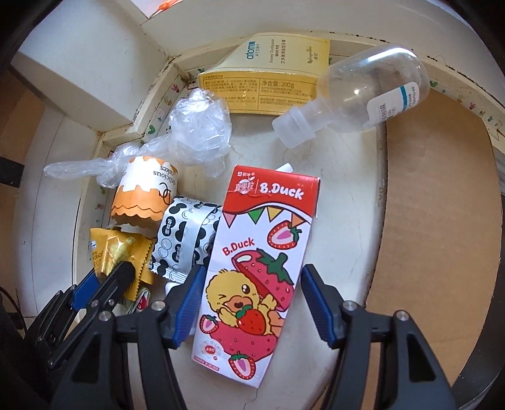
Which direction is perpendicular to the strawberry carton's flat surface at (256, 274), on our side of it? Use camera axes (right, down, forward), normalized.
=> [-0.29, -0.22, -0.93]
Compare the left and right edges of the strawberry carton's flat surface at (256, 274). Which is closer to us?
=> The right edge.
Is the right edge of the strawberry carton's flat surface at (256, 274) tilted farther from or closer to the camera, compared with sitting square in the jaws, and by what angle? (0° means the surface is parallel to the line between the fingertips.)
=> 17° closer to the camera.
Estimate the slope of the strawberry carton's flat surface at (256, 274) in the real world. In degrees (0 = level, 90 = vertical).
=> 2°.
